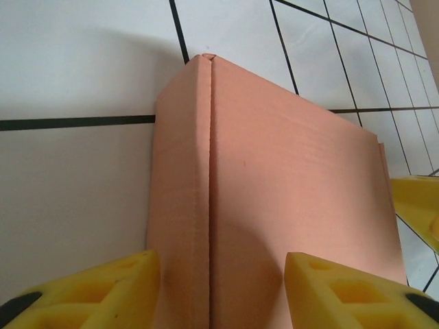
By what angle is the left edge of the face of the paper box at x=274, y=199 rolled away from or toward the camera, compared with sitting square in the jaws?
Toward by 38°.
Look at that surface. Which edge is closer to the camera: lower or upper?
Lower.
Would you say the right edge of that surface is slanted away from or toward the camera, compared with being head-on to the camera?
Away.
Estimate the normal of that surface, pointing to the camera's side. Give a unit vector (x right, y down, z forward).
(0.61, -0.23, -0.75)
